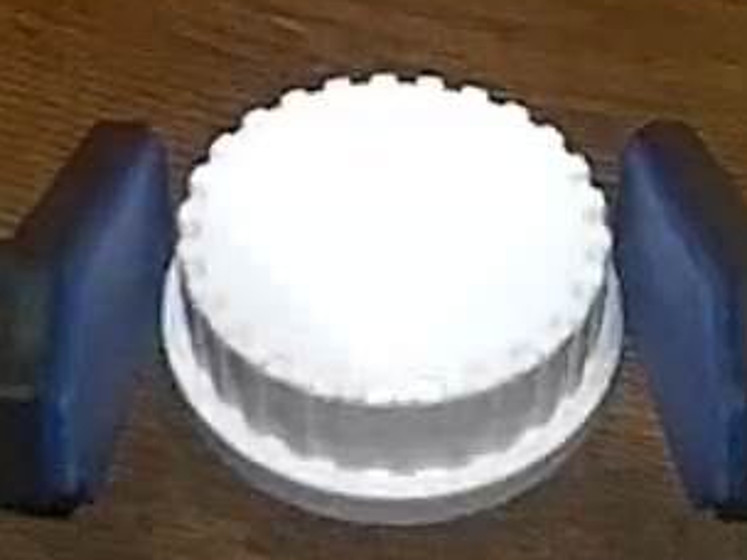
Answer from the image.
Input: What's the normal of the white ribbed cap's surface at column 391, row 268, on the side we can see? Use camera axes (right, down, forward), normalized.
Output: x=0.02, y=-0.60, z=-0.80
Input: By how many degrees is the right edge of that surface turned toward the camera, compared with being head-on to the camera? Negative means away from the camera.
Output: -2
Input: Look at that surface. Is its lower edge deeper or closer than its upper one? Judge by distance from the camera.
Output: closer
